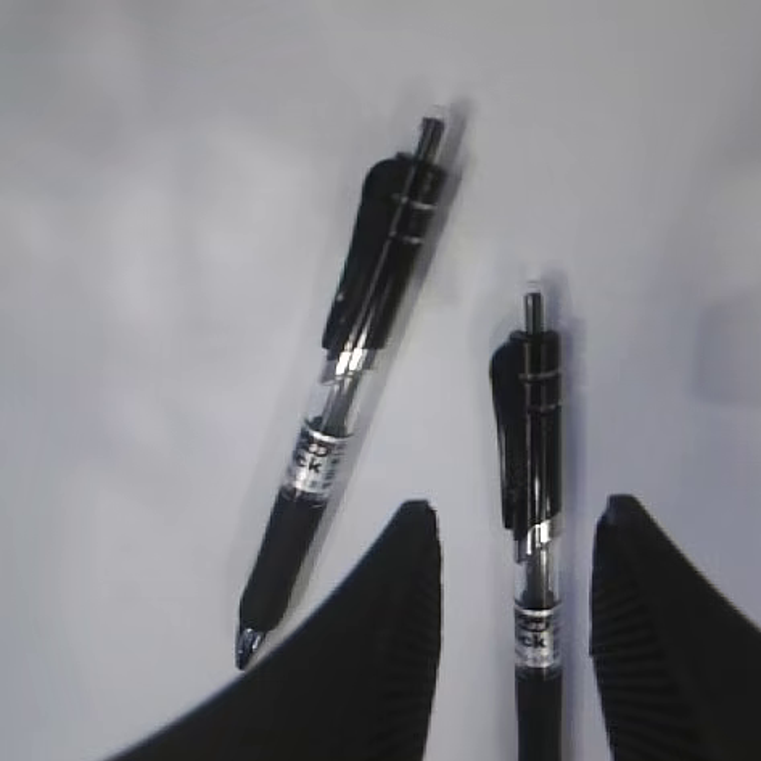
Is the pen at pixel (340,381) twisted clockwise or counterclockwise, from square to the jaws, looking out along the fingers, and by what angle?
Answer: 20 deg clockwise.
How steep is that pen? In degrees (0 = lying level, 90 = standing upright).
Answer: 1 deg.
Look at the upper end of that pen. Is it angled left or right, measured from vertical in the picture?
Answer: Right.
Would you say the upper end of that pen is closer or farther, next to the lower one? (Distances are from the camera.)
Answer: Closer.
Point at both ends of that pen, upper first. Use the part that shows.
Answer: (425,114) and (247,669)
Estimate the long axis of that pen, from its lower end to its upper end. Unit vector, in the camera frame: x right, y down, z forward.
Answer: x=0.29, y=-0.89, z=-0.36
